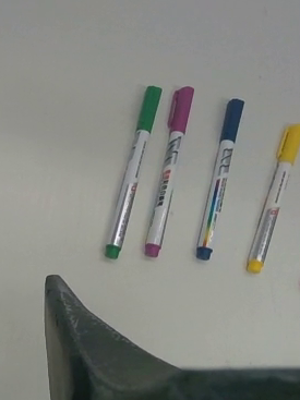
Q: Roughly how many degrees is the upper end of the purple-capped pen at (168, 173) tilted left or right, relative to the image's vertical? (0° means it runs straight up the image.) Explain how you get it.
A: Ends: upper (185, 86); lower (151, 257)
Result: right by 11 degrees
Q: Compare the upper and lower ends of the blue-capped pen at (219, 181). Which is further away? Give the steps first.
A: Ends: upper (236, 99); lower (202, 259)
Axis, lower to upper (right, down, forward): [0.22, -0.91, 0.34]
Result: upper
